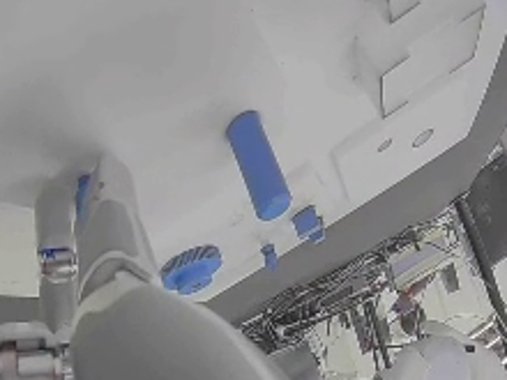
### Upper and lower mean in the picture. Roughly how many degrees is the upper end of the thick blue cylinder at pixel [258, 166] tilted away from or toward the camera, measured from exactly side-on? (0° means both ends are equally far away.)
away from the camera by 28 degrees

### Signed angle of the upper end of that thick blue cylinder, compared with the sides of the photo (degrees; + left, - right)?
22

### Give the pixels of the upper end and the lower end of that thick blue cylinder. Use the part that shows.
[238, 117] and [278, 215]

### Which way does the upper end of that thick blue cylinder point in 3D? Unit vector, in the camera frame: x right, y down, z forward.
x=-0.39, y=-0.82, z=0.42

